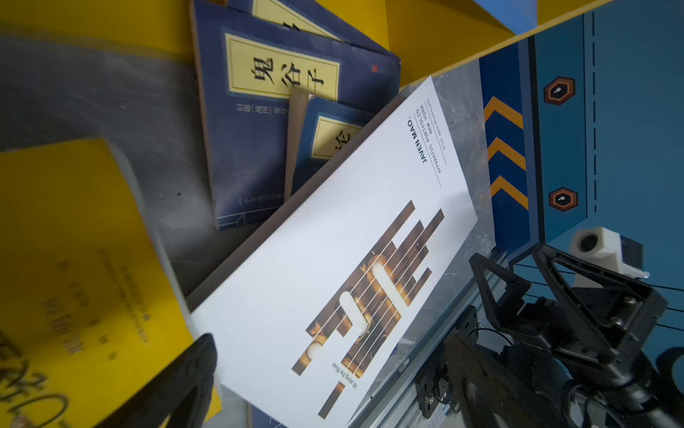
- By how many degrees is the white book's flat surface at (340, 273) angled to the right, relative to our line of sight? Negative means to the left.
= 36
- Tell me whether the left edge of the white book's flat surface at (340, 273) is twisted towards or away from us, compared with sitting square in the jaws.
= Towards.
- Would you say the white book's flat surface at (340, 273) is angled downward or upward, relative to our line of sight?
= Down.
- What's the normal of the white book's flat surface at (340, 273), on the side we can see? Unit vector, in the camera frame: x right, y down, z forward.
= (0.56, 0.16, -0.81)
